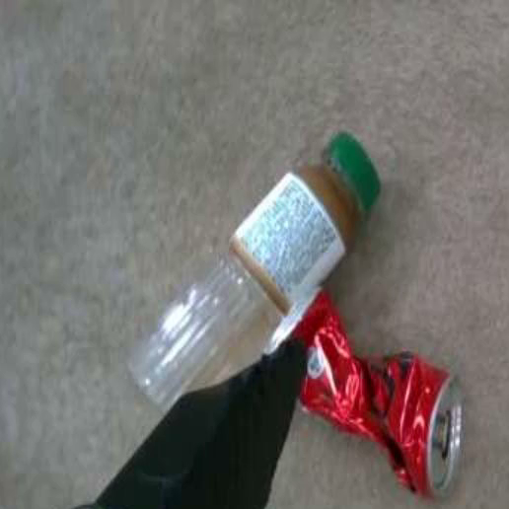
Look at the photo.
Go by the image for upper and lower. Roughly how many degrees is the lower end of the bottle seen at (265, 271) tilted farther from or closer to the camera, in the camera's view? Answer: 2° closer to the camera
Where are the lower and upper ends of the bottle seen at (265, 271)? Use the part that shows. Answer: (147, 395) and (371, 161)
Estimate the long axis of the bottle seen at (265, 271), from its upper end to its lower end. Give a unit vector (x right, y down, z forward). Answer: x=-0.76, y=0.64, z=-0.03
